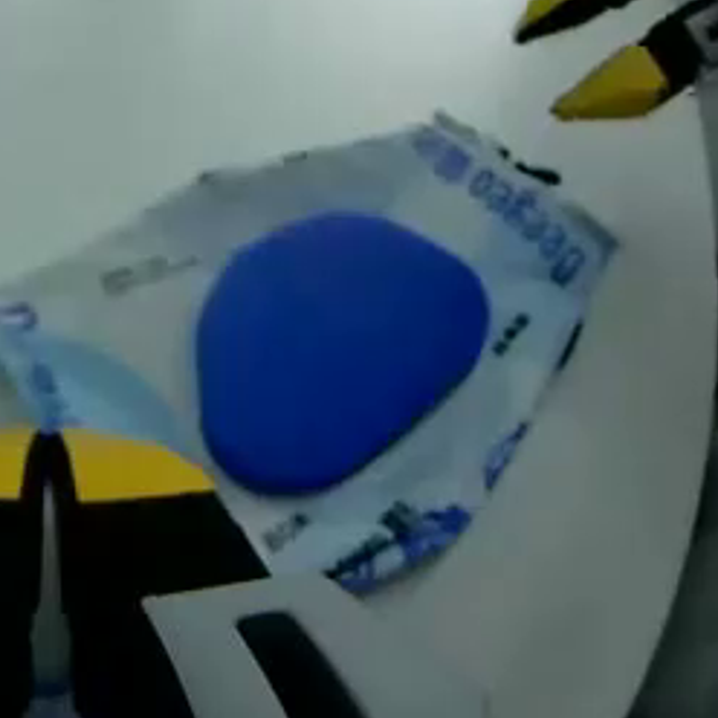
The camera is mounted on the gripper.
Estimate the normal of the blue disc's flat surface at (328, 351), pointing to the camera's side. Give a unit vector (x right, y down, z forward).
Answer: x=0.46, y=-0.43, z=-0.78
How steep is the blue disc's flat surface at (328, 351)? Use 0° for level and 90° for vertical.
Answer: 5 deg
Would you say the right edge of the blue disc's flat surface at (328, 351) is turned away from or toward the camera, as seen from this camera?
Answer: away
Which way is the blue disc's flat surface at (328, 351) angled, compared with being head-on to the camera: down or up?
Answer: up
